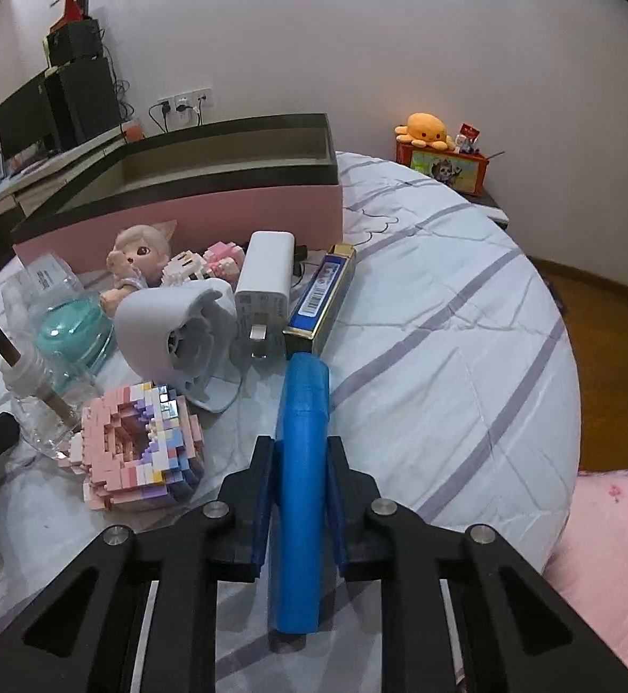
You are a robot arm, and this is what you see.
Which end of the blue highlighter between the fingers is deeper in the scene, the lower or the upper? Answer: Upper.
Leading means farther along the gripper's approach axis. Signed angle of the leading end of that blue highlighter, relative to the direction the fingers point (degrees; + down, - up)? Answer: -42
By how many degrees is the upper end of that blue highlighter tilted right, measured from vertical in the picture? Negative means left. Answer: 2
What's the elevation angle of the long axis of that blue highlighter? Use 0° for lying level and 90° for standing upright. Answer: 4 degrees.
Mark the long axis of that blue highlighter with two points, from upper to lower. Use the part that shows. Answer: (305,352) and (295,633)
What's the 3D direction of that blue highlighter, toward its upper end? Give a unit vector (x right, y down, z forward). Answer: [0.01, -0.80, 0.60]
